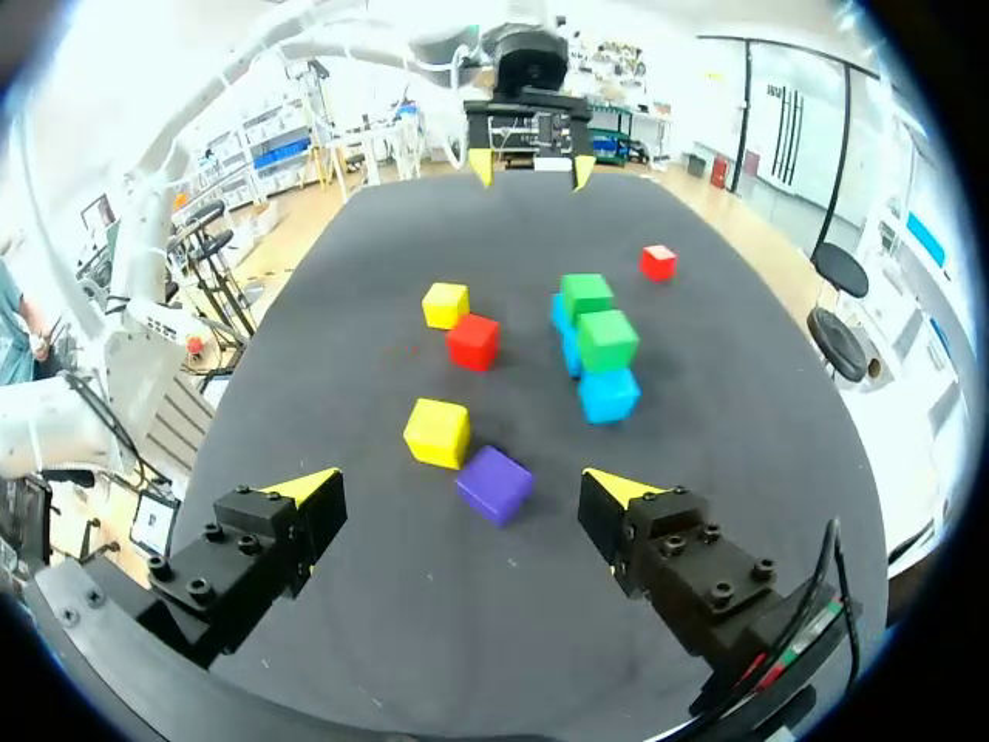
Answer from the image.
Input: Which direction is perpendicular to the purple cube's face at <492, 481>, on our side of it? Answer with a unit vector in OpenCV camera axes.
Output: [-0.03, -0.63, -0.78]
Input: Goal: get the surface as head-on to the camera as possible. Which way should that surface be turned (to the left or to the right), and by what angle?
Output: turn it right by 2°
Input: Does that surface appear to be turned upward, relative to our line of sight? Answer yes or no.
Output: yes
